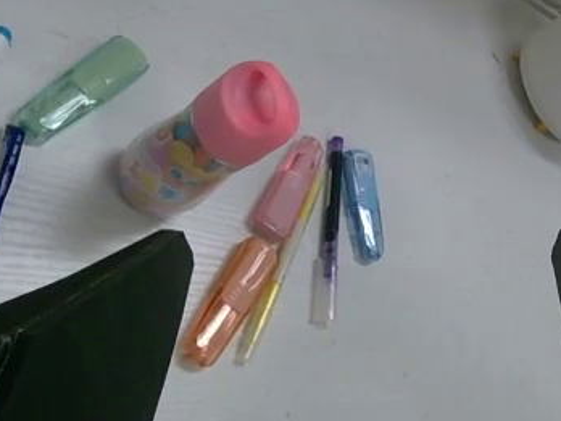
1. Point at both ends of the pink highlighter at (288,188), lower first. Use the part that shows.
(263,238) and (313,138)
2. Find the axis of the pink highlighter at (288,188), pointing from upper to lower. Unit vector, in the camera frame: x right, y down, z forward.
(-0.36, 0.73, -0.58)
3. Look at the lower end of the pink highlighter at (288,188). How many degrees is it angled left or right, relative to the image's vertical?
left by 27 degrees
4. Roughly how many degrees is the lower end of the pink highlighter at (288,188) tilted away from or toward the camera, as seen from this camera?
toward by 38 degrees
